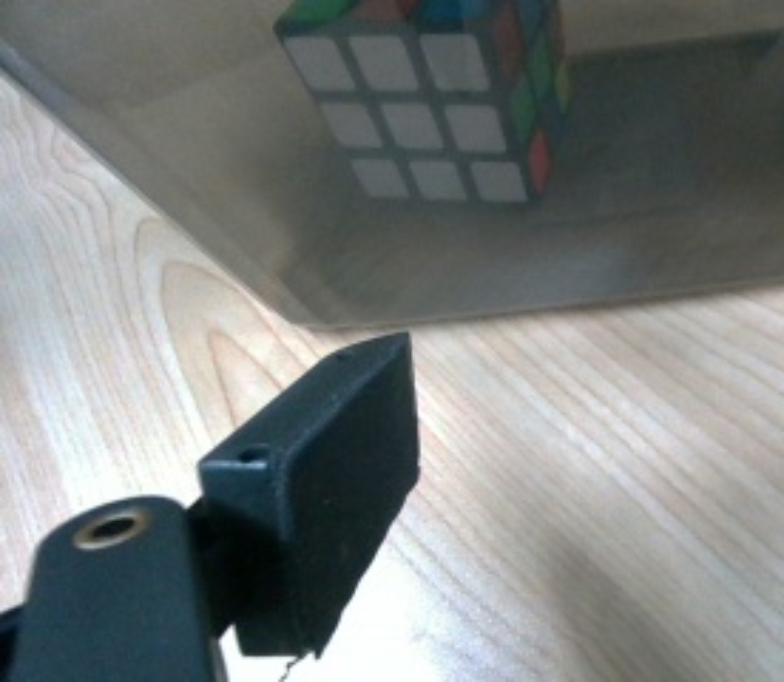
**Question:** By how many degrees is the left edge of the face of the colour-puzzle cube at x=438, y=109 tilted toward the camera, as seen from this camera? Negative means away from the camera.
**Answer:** -7

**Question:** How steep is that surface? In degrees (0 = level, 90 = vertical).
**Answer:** 87°

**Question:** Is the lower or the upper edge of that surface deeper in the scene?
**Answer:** the lower edge

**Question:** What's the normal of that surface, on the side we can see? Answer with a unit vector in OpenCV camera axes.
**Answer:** [-0.11, 0.84, -0.53]

